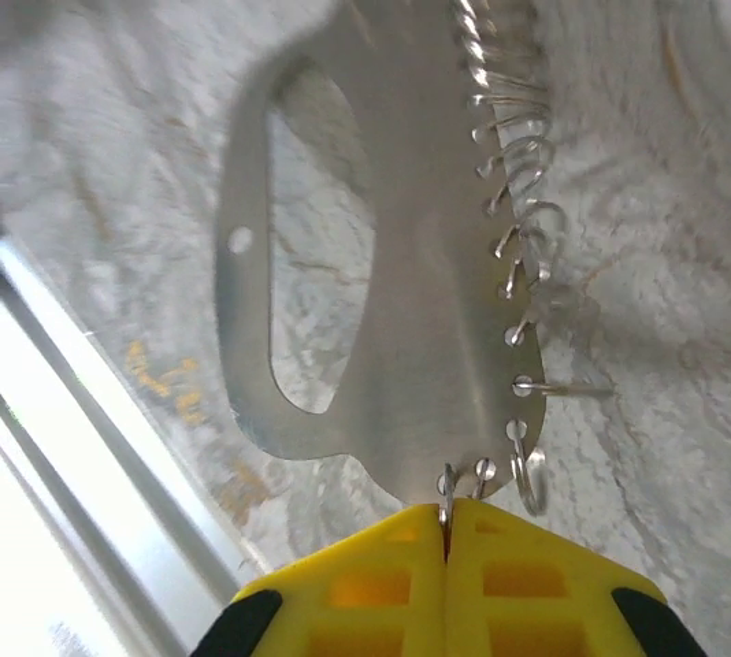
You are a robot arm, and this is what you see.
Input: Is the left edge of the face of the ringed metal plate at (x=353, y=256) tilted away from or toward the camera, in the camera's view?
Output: away
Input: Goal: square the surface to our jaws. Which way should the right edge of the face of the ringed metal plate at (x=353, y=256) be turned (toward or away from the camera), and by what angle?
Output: turn it away from the camera by 17 degrees
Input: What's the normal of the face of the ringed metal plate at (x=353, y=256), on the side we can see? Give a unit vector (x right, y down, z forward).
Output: x=-0.43, y=0.00, z=-0.90
